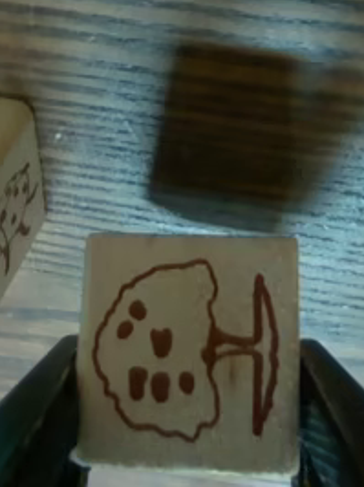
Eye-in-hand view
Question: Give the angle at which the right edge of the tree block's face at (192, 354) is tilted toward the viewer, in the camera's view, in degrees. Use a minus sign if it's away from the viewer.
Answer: 2

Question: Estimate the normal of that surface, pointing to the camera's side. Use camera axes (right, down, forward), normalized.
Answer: (-0.04, -0.13, -0.99)

